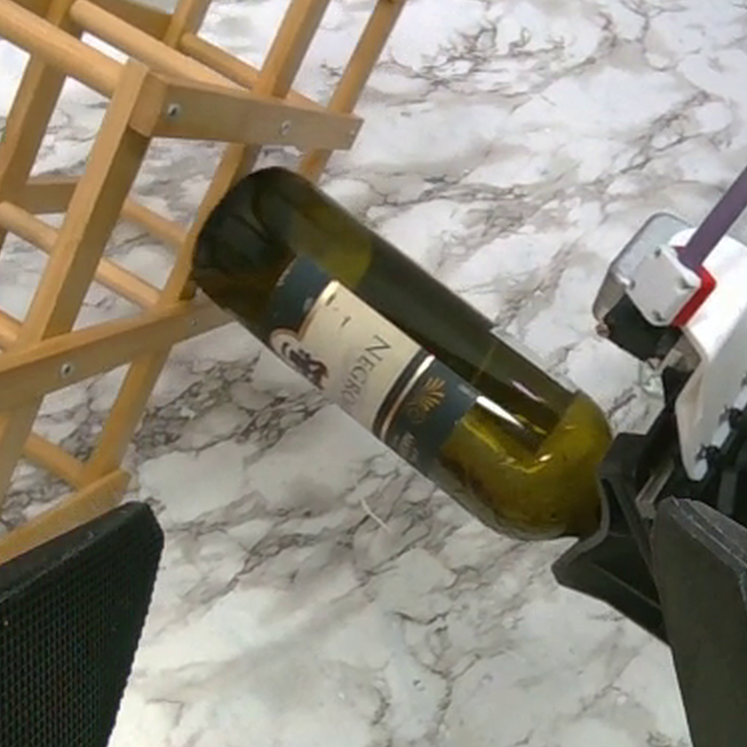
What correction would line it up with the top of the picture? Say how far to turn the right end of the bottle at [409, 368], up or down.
Turn it 38 degrees up
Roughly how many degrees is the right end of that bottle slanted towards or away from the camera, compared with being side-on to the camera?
7 degrees towards the camera
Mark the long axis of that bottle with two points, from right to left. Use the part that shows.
[602, 520] and [210, 211]
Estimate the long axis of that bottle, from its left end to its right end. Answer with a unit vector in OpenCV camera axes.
[0.78, 0.61, -0.14]
